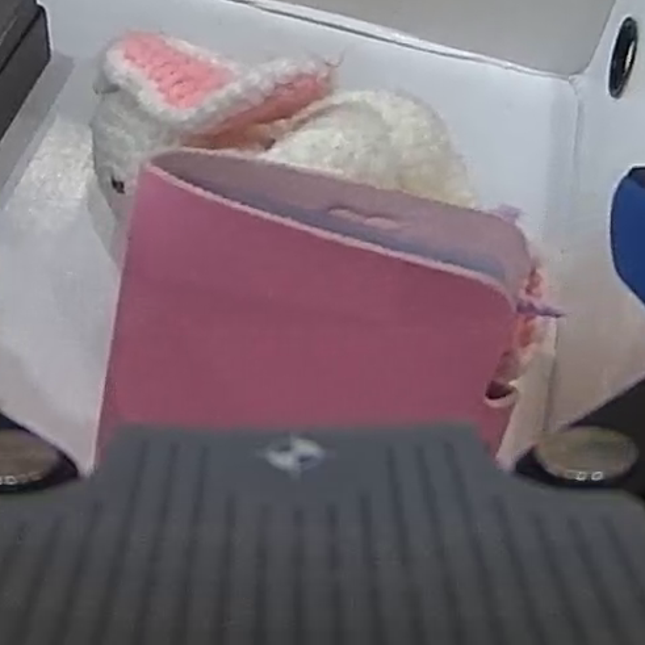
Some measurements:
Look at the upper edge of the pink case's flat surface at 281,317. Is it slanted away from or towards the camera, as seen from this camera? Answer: Towards.
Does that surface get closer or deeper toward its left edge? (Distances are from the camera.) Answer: Deeper.
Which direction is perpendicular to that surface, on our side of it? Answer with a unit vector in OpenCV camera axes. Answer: x=-0.19, y=0.27, z=-0.95
